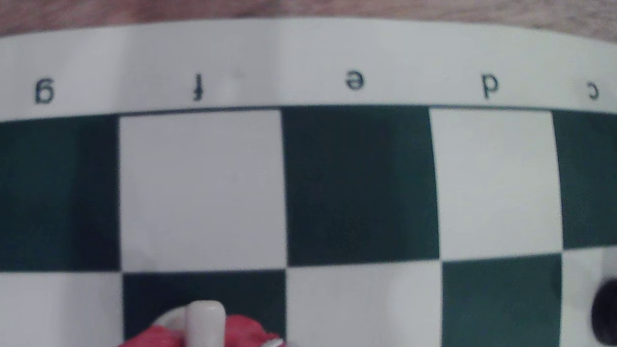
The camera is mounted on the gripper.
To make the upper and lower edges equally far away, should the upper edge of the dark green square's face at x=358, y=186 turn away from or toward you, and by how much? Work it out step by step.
Normal (right, down, forward): (0.09, -0.15, -0.98)
Result: turn it 8° toward me
